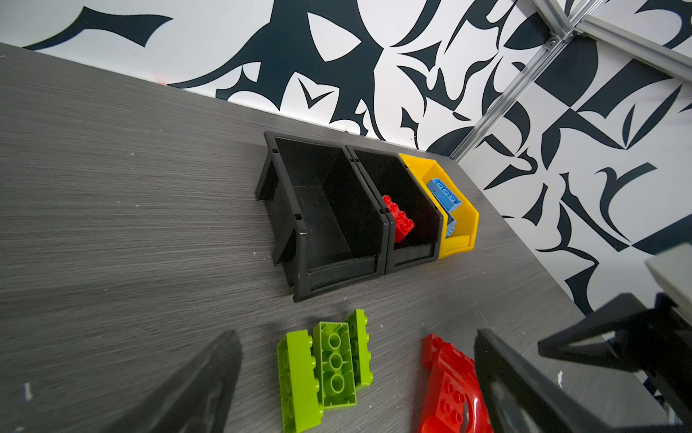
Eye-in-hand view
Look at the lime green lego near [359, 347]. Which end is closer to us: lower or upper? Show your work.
Ends: upper [355, 309]; lower [364, 390]
Axis, lower to upper (right, down, forward): (-0.08, -0.76, 0.65)
Result: Lower
